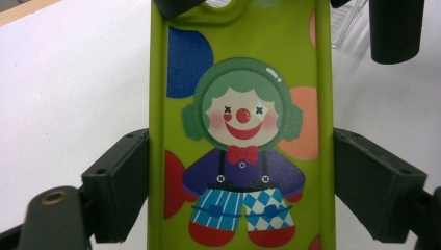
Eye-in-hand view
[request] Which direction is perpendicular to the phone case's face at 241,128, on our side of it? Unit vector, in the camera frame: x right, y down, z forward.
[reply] x=0.01, y=-0.09, z=-1.00
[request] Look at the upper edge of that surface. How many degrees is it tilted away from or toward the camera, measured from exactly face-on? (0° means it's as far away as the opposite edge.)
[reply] 4° away from the camera
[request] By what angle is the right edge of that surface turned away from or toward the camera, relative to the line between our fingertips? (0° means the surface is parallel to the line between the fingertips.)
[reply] 0°
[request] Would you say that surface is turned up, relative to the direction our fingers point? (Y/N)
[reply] Y
